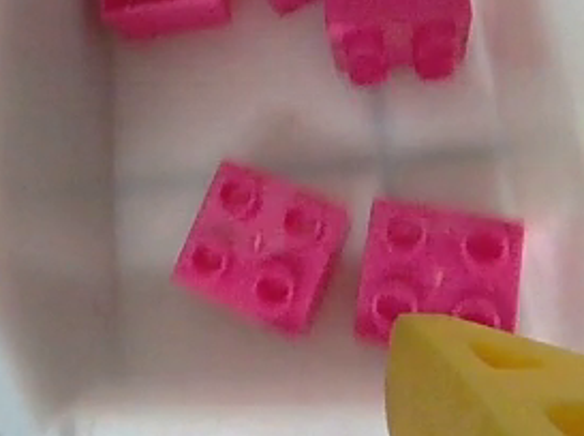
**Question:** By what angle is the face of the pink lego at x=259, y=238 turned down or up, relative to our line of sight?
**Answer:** 11° up

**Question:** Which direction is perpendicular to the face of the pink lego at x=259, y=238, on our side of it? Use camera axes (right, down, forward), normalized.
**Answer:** [-0.10, -0.21, -0.97]

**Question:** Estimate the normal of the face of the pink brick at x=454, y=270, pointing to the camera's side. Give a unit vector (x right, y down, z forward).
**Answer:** [-0.13, -0.19, -0.97]

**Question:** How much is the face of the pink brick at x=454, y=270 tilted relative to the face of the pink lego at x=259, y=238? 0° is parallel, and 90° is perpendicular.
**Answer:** 2°

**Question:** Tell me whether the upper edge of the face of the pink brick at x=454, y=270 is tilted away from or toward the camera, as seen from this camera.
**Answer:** away

